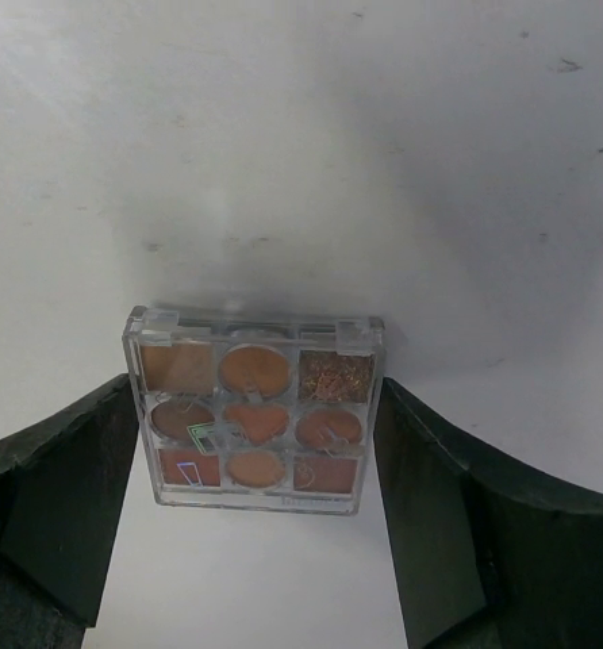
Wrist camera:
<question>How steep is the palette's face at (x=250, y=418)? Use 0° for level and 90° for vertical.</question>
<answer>4 degrees</answer>
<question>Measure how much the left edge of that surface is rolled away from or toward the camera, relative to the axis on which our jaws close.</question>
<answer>away by 4 degrees</answer>
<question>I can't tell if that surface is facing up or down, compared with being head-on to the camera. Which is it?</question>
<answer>down</answer>
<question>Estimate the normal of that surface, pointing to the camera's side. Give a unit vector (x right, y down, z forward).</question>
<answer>[-0.03, 0.53, -0.85]</answer>
